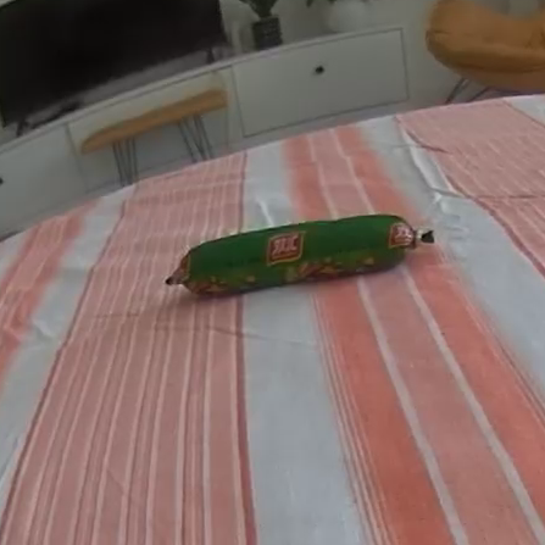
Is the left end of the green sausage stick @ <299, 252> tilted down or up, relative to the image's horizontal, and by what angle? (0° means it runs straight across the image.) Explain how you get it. Ends: left <167, 279>; right <434, 236>
Result: 9° down
